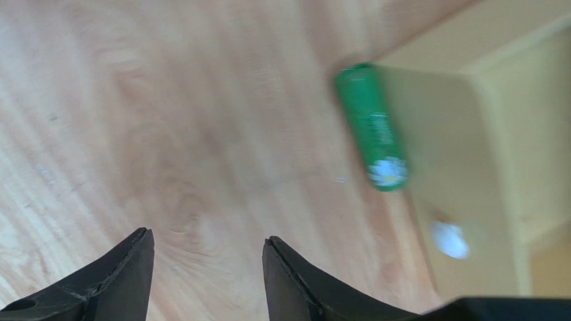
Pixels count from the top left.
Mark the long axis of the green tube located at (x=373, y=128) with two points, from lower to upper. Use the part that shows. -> (x=395, y=189) and (x=351, y=67)
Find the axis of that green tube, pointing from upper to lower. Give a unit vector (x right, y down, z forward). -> (0.40, 0.85, 0.35)
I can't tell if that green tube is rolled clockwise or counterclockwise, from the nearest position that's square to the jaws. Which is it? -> counterclockwise
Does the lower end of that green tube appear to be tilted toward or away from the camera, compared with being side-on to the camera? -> away
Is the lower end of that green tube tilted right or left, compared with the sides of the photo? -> right
